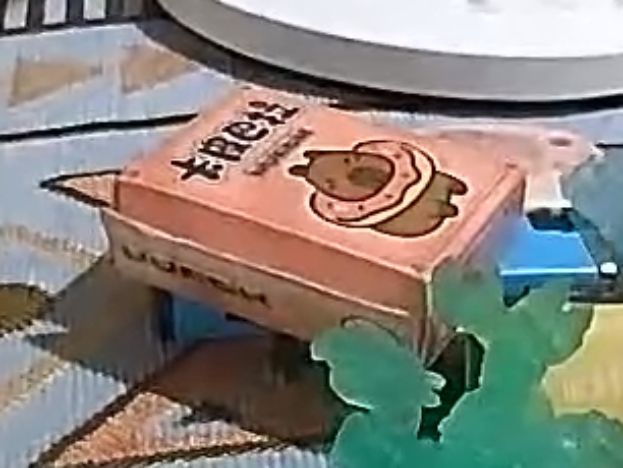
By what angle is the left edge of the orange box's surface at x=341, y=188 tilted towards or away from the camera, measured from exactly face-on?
6 degrees towards
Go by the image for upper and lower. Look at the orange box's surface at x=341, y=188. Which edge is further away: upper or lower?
upper
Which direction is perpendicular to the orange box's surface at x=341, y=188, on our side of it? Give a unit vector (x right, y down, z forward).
[0.04, -0.82, -0.57]
